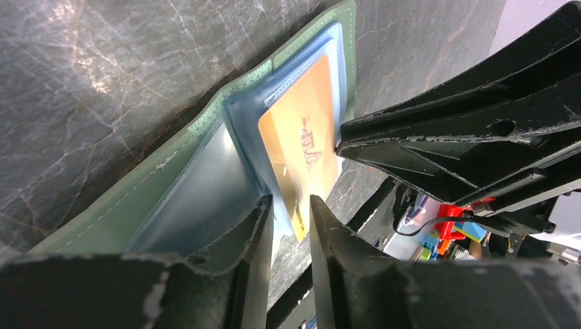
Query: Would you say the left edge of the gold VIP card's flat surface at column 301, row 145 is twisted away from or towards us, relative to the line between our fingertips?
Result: towards us
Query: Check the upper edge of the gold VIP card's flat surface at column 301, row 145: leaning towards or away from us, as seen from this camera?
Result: towards us
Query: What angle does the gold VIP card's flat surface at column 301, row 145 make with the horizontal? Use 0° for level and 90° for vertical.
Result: 5°
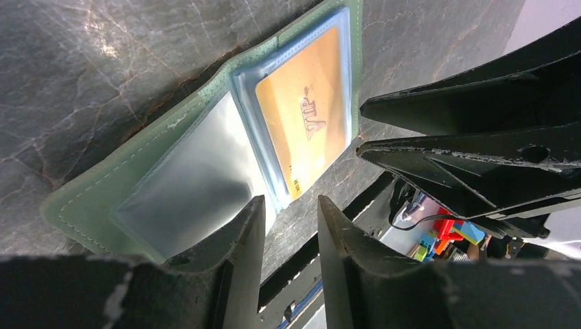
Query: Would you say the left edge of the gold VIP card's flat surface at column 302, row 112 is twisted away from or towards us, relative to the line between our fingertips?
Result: towards us
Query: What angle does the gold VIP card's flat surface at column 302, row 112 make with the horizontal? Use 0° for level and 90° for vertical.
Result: 1°
